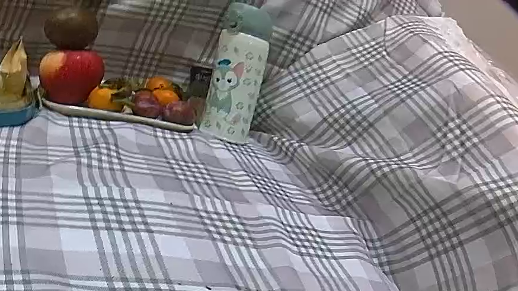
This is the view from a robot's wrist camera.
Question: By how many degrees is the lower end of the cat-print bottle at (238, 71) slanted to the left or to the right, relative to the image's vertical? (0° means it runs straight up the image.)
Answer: To the left by 12°

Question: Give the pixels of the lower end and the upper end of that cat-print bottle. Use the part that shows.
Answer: (222, 139) and (251, 5)

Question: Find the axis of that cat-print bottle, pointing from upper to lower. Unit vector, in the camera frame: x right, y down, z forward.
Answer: (-0.30, 0.95, 0.12)

